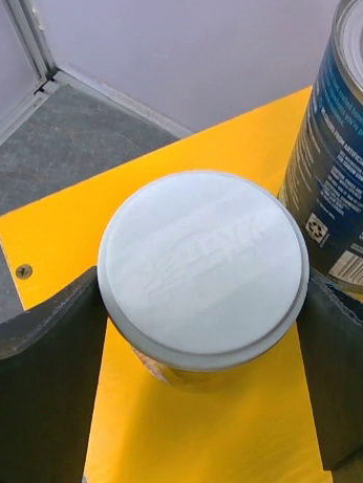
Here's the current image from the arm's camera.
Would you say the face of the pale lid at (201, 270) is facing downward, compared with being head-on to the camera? no
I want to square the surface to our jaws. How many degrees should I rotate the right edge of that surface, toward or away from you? turn it 2° toward me
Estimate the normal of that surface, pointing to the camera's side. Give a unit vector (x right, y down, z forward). (-0.02, -0.33, -0.94)
